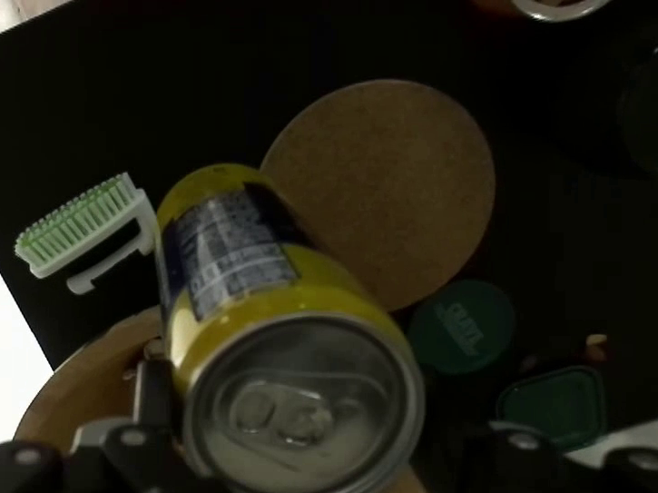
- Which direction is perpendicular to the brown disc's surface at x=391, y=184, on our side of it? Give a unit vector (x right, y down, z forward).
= (0.22, 0.32, -0.92)
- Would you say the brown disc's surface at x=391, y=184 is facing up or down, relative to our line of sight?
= Down.
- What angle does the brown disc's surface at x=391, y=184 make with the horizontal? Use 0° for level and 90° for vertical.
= 1 deg.
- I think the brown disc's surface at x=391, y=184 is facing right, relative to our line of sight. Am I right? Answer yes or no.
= Yes.
